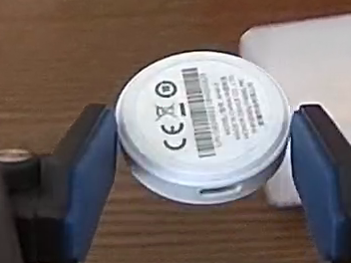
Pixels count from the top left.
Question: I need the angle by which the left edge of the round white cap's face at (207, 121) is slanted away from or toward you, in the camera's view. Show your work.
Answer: Normal (right, down, forward): x=-0.06, y=-0.69, z=-0.72
Result: 3° away from me

